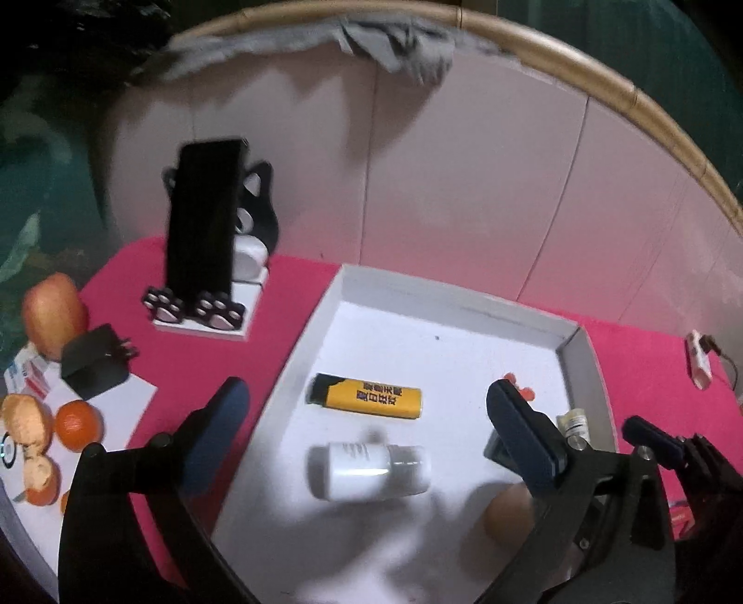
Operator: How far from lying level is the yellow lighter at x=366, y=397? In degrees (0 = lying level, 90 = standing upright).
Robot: 0°
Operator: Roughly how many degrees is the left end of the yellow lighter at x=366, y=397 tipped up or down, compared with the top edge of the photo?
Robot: 9° up
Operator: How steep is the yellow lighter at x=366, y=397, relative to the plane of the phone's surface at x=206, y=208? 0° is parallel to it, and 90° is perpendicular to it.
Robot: 6°
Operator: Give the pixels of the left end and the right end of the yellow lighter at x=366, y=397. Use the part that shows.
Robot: x=311, y=387 and x=421, y=405
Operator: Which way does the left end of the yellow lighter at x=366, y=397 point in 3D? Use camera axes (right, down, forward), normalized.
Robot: [-0.99, -0.17, 0.01]
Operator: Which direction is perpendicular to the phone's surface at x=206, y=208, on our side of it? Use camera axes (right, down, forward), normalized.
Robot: [0.08, 0.17, -0.98]
